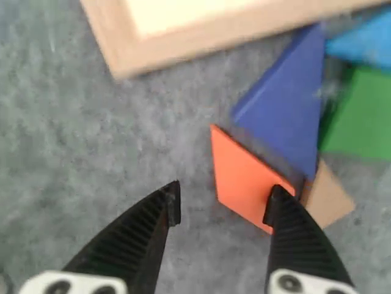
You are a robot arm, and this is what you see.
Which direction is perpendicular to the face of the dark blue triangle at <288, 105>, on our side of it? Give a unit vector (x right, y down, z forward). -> (0.08, 0.45, -0.89)
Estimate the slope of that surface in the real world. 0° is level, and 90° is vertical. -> 1 degree.
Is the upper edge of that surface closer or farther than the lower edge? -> Closer.
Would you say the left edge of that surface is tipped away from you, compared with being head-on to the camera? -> No.
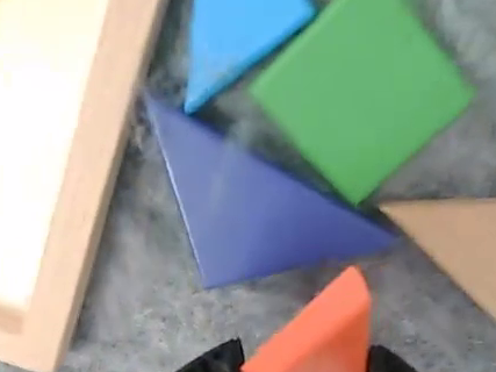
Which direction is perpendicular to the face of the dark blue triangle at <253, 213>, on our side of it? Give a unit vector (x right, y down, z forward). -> (-0.06, 0.20, -0.98)
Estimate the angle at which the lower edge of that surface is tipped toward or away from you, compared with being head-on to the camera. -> Away from me by 15 degrees.
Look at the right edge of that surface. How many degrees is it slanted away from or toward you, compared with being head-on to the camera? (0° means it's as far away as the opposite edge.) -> Toward me by 3 degrees.
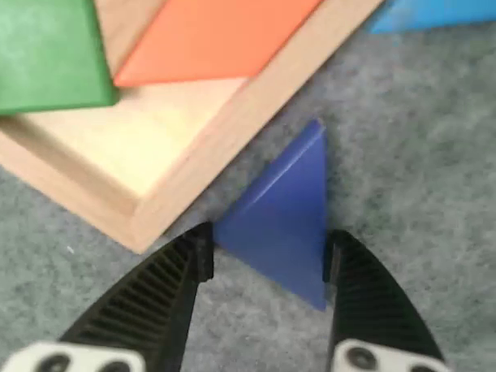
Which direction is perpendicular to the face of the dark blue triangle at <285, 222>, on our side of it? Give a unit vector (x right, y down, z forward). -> (-0.02, 0.50, -0.86)
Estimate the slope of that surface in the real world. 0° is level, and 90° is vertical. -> 4 degrees.
